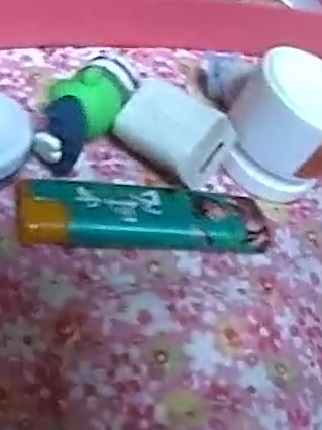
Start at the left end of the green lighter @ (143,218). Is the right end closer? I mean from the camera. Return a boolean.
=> False
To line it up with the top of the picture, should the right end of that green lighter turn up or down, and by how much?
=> Turn it 4° up
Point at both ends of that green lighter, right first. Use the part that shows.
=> (270,231) and (15,212)
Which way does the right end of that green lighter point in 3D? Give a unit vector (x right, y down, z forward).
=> x=0.92, y=0.07, z=0.39
